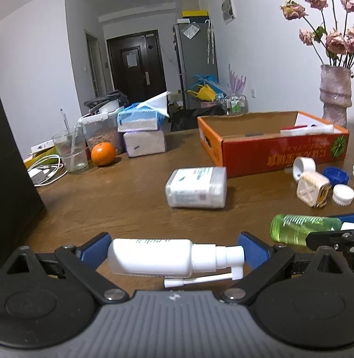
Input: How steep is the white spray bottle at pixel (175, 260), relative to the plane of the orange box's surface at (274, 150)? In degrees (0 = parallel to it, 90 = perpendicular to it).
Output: 9°
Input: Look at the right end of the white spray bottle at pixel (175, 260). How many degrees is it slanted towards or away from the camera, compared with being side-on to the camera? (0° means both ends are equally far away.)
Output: Towards by 1°
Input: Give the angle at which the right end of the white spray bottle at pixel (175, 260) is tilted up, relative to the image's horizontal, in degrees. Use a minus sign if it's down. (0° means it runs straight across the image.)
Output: -4
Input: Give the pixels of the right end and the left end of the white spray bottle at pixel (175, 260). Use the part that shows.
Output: (244, 262) and (107, 253)
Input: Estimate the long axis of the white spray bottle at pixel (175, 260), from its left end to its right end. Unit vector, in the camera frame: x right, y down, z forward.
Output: x=1.00, y=0.06, z=-0.04
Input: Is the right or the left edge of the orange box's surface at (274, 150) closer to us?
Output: Left
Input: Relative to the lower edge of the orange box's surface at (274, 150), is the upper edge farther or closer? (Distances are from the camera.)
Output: Closer
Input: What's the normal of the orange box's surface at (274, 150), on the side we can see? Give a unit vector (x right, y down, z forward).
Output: x=0.09, y=0.51, z=-0.86
